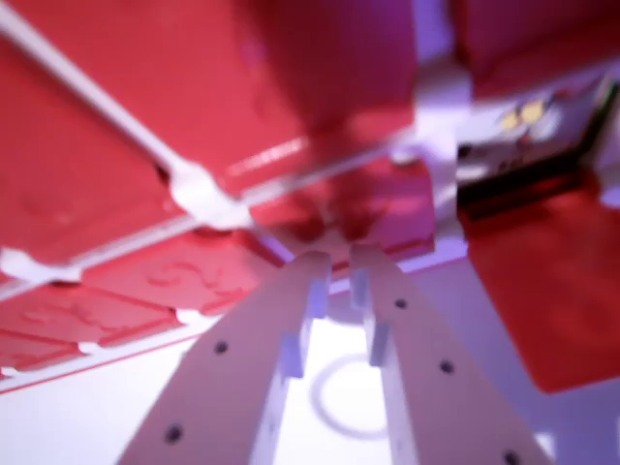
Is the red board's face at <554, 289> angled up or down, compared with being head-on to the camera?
up
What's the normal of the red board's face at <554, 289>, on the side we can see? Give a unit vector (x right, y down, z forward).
[-0.34, -0.51, -0.79]
